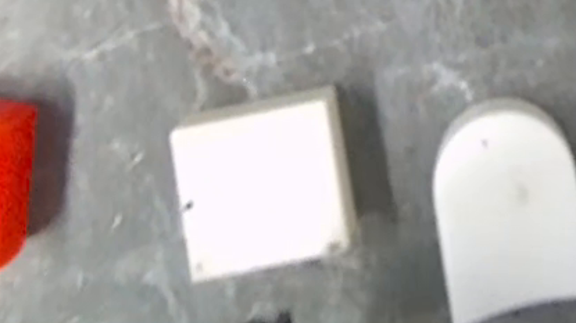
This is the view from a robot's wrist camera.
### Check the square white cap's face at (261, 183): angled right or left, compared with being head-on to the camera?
Left.

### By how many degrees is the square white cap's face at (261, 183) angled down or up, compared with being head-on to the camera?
Down by 16°.

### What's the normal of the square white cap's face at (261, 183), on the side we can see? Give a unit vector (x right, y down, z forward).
[-0.19, 0.25, -0.95]

